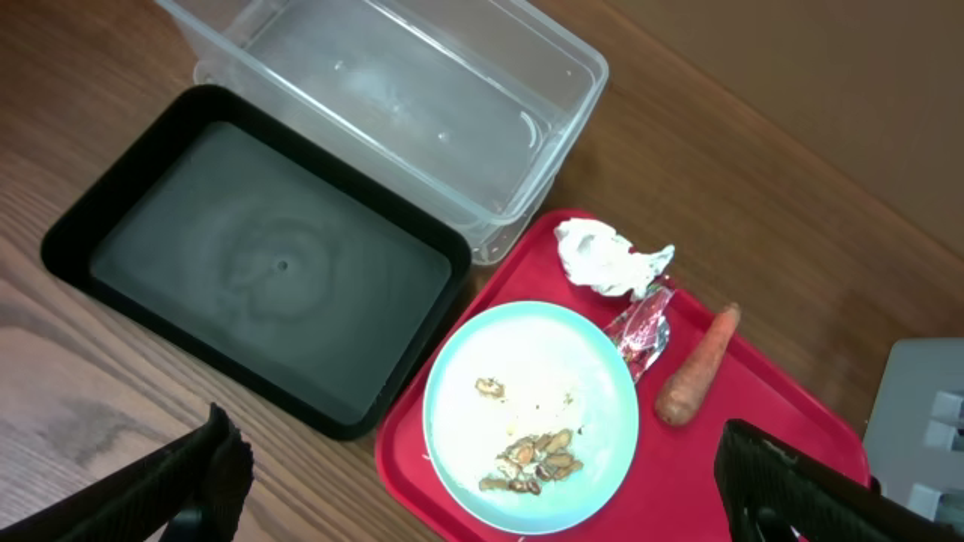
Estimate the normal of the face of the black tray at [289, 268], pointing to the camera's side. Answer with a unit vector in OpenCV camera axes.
(0.20, -0.25, -0.95)
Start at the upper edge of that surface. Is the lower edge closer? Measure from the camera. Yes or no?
yes
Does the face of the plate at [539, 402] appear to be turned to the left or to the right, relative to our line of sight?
right
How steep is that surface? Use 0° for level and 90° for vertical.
2 deg
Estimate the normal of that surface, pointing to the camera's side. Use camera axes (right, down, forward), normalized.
(0.19, -0.24, -0.95)
